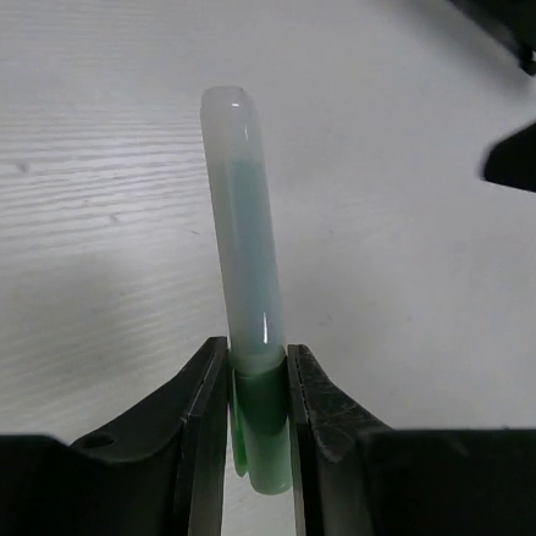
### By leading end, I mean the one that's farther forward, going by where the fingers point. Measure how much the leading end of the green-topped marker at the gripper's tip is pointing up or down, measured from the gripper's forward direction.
Up by 44°

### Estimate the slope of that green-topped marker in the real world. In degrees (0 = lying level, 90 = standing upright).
6°

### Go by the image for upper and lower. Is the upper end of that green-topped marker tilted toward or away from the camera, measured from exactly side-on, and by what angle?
Toward by 5°

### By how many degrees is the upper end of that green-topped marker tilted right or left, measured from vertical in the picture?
Left by 7°

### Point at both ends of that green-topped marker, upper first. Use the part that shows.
(224,87) and (273,494)

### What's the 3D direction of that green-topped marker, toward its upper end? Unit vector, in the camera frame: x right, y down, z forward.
[-0.12, -0.99, -0.02]

